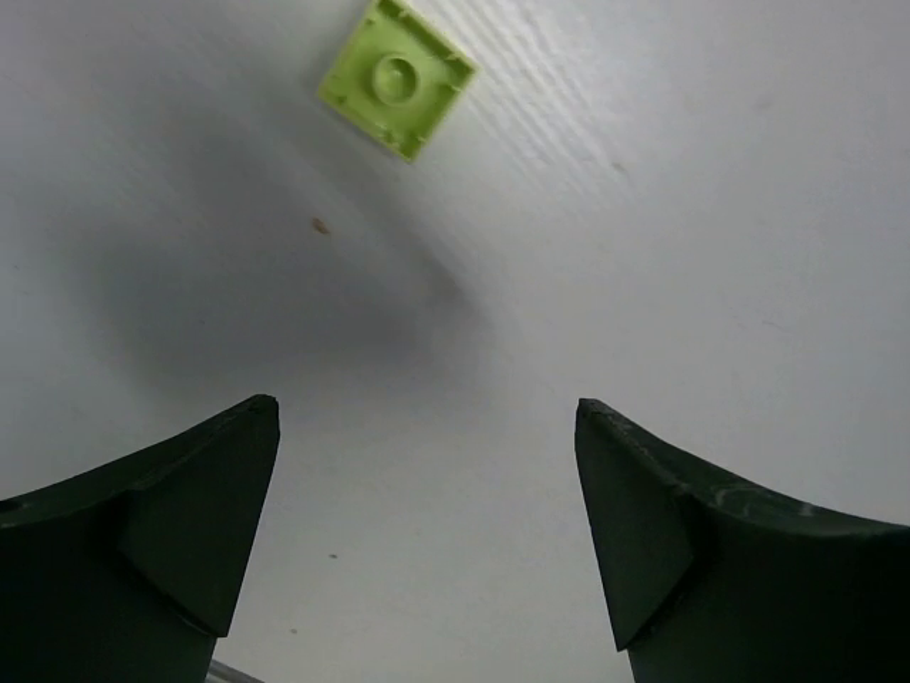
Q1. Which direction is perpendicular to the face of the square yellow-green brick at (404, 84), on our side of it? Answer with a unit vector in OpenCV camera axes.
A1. x=0.10, y=0.42, z=-0.90

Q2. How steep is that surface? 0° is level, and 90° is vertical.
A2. 5 degrees

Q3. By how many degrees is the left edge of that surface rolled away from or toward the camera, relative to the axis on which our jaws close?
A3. 6 degrees toward the camera

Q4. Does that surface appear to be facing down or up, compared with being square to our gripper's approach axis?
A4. up

